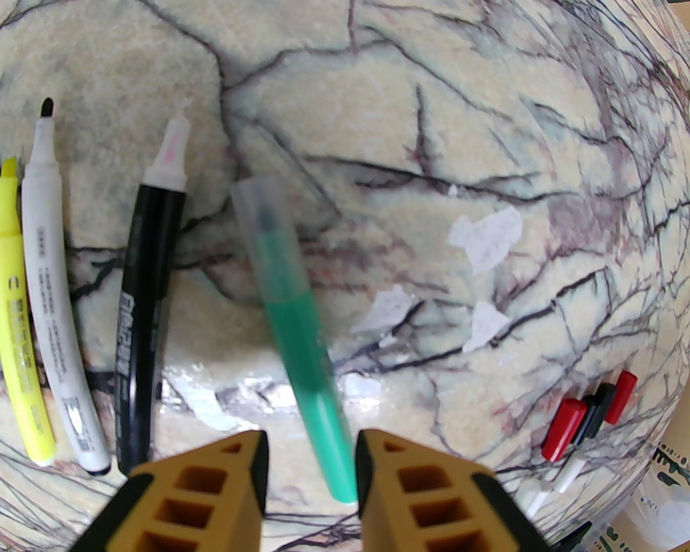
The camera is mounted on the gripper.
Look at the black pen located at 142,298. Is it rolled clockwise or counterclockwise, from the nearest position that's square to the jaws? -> Clockwise.
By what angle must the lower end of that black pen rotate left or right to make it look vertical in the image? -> Turn it right by 7 deg.
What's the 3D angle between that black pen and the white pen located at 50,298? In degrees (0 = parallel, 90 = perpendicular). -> 15 deg.
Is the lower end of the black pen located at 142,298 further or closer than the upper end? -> Further.
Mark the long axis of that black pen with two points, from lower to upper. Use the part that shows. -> 136,477 and 181,119
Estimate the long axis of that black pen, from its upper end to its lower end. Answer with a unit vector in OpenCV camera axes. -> [-0.25, 0.96, 0.13]
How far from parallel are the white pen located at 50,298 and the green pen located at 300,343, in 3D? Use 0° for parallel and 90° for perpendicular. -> 14 deg.
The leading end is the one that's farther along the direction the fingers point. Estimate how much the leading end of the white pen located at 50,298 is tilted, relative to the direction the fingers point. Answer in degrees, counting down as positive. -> -73
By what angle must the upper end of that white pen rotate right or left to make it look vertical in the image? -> Turn it right by 9 deg.
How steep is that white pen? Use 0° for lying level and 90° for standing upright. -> 2 deg.
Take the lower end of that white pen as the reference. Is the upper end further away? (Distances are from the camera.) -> No.
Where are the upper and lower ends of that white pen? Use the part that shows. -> 46,115 and 102,473
